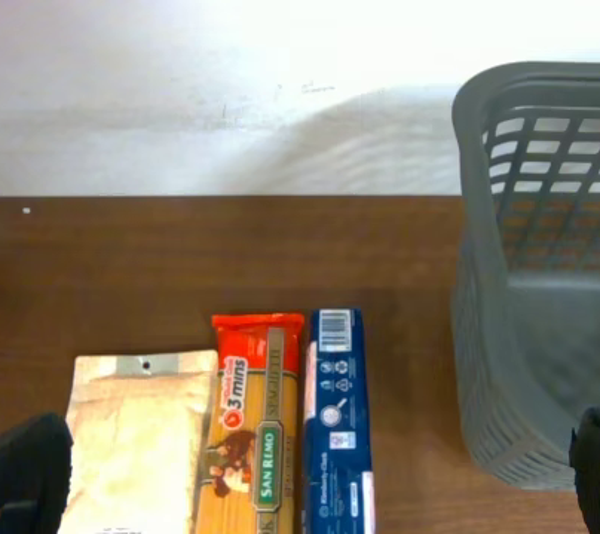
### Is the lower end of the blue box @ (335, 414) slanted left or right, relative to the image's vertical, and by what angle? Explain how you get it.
Ends: lower (336, 533); upper (334, 309)
Result: 0 degrees

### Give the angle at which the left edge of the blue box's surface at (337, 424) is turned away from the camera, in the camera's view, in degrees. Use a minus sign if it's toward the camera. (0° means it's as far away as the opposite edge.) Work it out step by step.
Normal (right, down, forward): [-0.08, -0.55, -0.83]
Result: 1

